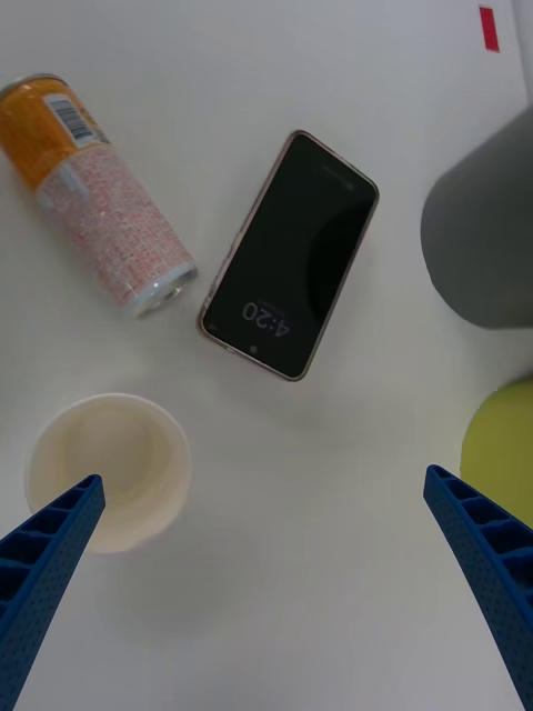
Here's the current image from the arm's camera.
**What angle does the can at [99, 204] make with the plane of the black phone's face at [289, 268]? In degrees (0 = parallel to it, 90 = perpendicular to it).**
0 degrees

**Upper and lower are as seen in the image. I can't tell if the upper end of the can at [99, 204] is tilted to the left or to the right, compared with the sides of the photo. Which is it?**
To the left

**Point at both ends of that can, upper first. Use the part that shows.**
[14, 81] and [166, 301]

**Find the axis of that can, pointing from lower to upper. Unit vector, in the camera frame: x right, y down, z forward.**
x=-0.55, y=-0.82, z=-0.14

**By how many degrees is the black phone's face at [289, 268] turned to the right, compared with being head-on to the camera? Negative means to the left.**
25

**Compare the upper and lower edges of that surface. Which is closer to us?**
The lower edge

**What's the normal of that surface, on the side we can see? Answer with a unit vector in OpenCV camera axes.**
x=0.36, y=-0.09, z=-0.93

